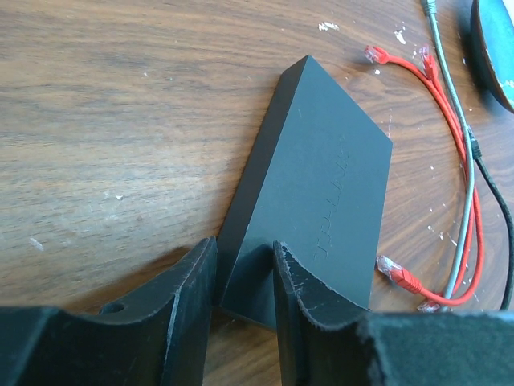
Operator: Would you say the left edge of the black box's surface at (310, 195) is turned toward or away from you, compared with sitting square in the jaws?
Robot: toward
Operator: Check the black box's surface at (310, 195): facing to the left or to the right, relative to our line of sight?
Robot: right
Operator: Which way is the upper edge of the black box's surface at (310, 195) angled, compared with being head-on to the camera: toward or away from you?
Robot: away
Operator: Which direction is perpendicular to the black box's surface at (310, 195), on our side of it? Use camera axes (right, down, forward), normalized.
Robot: (0.56, -0.19, -0.81)
